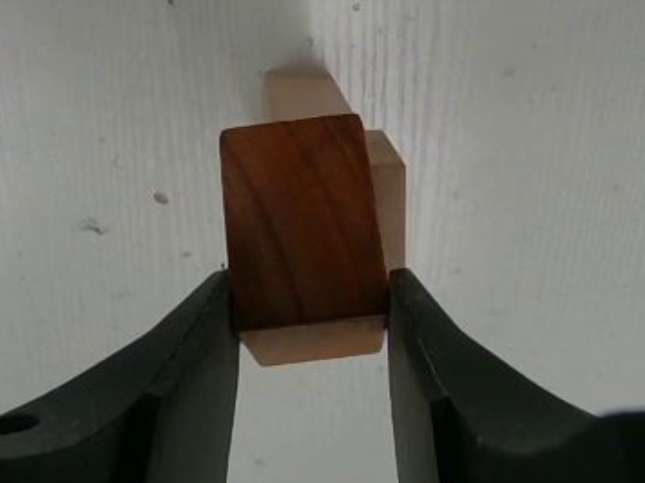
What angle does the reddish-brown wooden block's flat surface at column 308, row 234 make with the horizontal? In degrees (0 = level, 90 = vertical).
39 degrees
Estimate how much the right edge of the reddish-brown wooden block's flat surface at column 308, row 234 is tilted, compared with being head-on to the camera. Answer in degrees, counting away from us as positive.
-1
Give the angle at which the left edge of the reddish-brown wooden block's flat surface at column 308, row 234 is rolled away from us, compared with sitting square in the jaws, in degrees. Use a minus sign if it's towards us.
-2
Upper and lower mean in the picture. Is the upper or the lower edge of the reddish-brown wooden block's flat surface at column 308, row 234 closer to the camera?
The lower edge
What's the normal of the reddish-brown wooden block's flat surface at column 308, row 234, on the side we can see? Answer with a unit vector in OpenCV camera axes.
[0.00, -0.22, -0.98]
